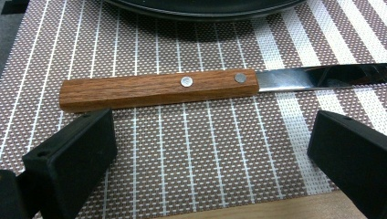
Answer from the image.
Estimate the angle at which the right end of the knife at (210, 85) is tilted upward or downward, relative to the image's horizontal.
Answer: upward by 5 degrees
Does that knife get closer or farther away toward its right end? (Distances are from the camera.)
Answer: farther away
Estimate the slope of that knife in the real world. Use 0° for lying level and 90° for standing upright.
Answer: 4 degrees
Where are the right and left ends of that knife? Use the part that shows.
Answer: (386, 71) and (58, 97)
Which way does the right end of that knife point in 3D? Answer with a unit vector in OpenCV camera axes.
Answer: (0.99, -0.09, 0.12)
